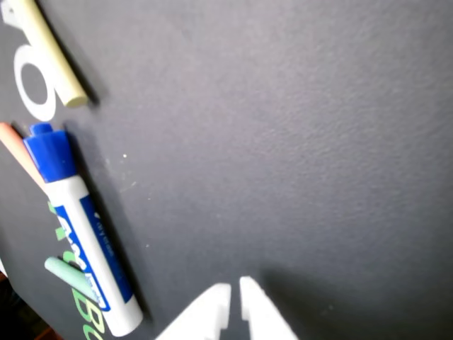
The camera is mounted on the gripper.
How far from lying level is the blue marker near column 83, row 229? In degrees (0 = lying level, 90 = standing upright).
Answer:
0 degrees
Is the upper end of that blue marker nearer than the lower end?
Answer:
yep
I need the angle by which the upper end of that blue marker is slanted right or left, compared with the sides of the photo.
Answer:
left by 24 degrees
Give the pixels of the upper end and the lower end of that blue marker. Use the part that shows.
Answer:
column 37, row 124 and column 130, row 332
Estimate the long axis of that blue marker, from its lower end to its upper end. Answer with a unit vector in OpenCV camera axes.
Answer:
[-0.28, -0.94, -0.19]
